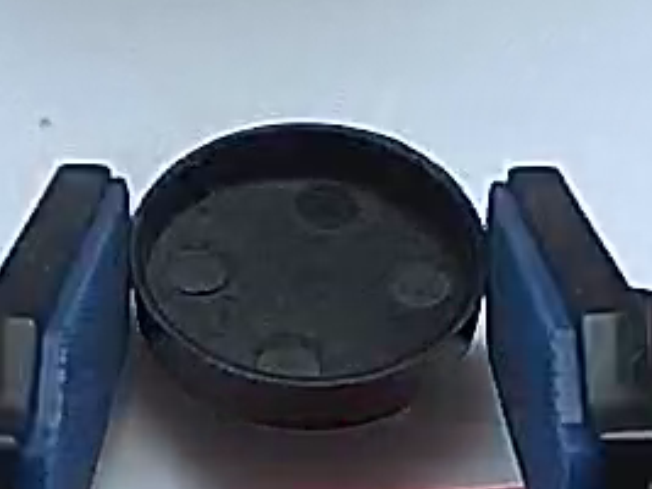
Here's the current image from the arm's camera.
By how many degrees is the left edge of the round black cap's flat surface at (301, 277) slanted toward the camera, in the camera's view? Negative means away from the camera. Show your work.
Normal (right, down, forward): [0.06, -0.51, -0.86]
Result: 3
